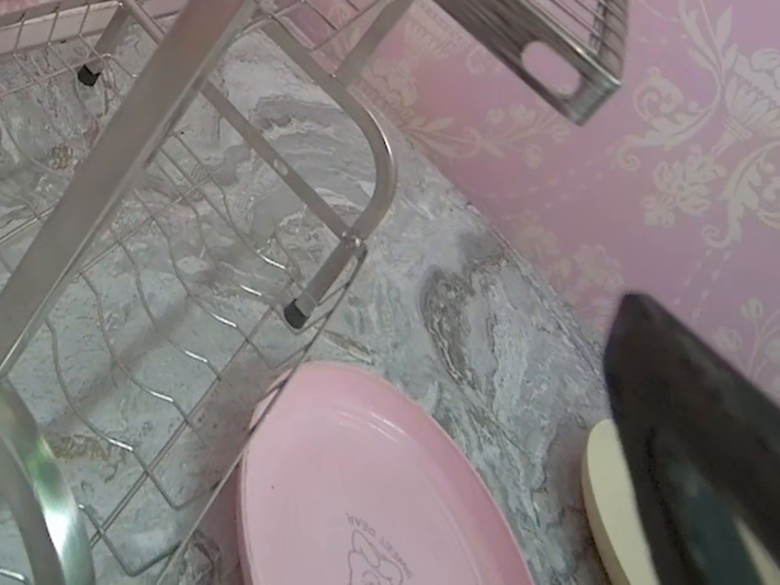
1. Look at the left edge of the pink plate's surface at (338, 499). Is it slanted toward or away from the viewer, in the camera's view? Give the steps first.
Normal (right, down, forward): (0.60, -0.57, -0.56)
Result: Toward.
